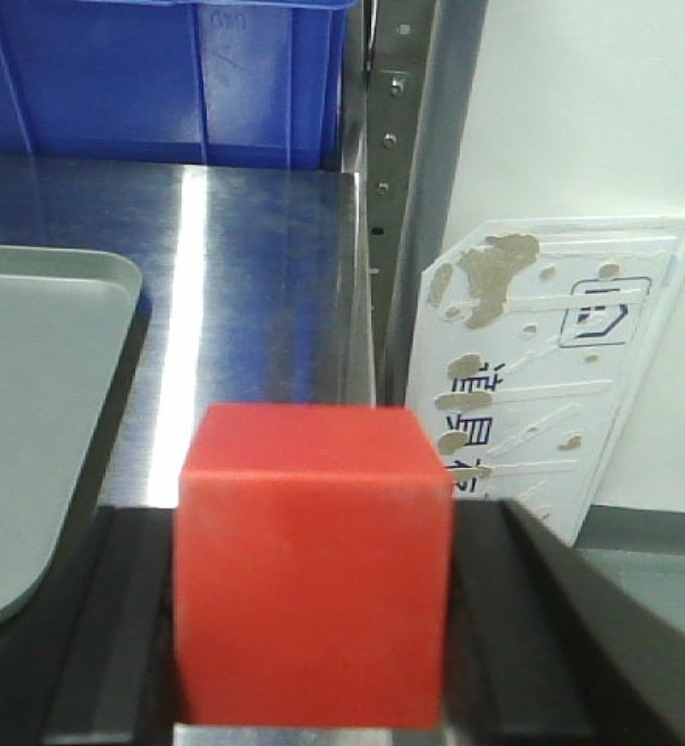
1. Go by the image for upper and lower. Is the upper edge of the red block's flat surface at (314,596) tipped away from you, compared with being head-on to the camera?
no
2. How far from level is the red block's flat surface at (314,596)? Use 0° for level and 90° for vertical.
61 deg
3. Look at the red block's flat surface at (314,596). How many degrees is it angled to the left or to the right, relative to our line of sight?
to the right by 5 deg
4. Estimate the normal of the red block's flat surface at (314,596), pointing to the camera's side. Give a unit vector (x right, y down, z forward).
x=0.11, y=0.23, z=-0.97
